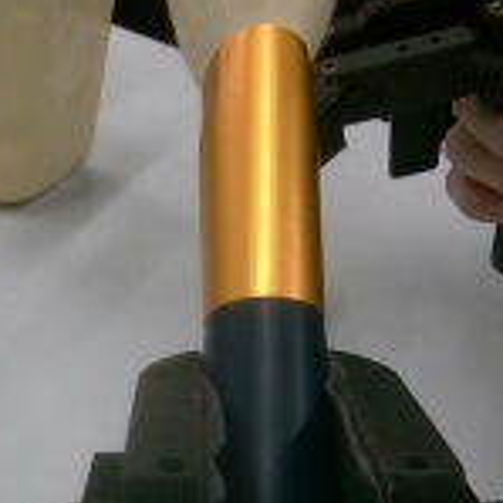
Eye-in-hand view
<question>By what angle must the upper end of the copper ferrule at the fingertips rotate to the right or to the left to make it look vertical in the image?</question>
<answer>Turn it 1° to the right.</answer>
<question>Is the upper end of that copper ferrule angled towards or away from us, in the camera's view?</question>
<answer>Away from us.</answer>
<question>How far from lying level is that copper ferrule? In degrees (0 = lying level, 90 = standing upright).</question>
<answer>29°.</answer>
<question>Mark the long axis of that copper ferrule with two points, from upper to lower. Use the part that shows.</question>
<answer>261,25 and 266,310</answer>
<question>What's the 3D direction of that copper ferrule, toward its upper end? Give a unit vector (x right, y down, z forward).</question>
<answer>(-0.01, -0.87, 0.49)</answer>
